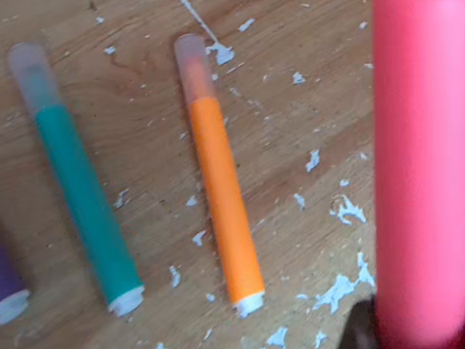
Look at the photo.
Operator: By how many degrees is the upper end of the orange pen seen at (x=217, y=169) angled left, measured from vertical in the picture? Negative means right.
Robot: 13
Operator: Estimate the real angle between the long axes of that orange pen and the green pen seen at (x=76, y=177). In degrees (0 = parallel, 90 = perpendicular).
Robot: 12 degrees
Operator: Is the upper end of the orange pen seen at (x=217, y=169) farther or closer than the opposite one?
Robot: farther
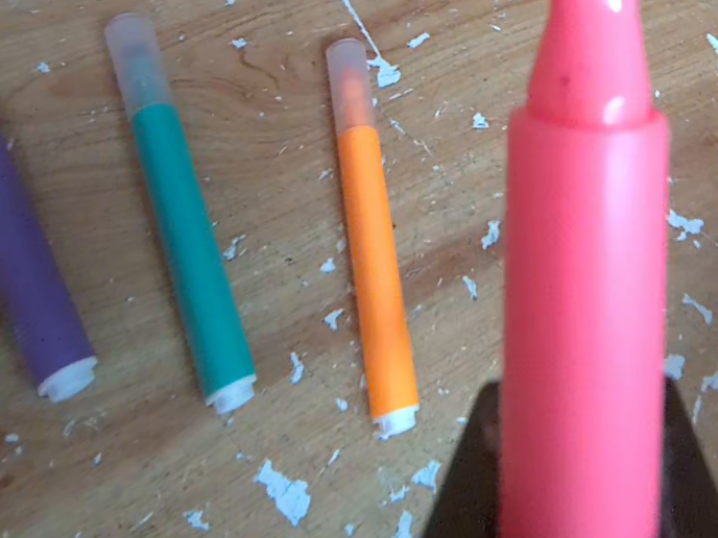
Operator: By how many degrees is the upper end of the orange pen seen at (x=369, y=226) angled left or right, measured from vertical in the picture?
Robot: left by 8 degrees
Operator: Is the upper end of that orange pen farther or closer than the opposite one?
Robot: farther
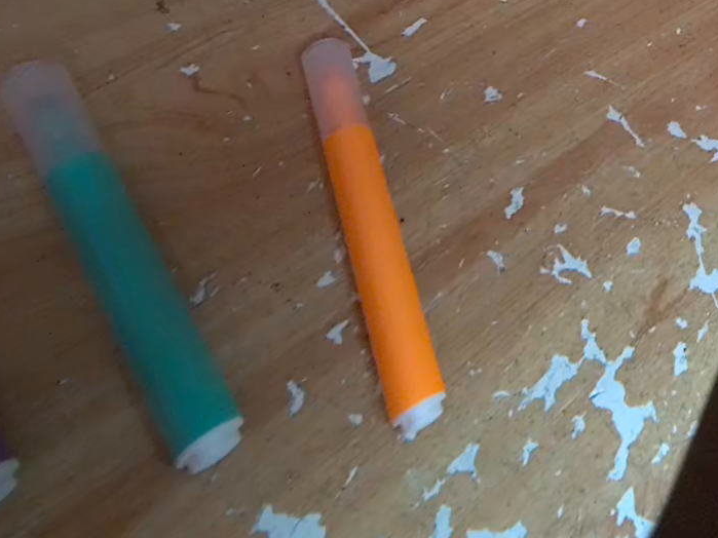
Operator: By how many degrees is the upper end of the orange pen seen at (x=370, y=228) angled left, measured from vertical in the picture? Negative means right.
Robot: 14
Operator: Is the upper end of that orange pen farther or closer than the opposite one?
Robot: farther
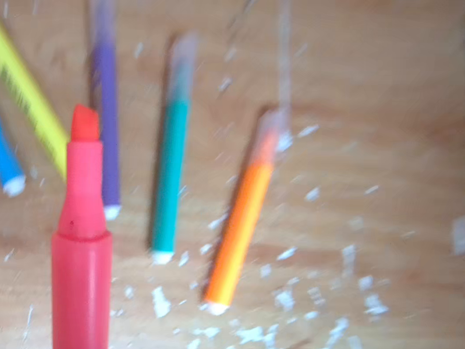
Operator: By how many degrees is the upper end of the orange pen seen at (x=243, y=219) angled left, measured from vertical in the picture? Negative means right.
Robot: -17
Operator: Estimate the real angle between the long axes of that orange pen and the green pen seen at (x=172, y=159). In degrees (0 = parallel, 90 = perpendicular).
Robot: 12 degrees
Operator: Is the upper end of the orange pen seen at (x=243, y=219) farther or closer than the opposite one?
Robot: farther
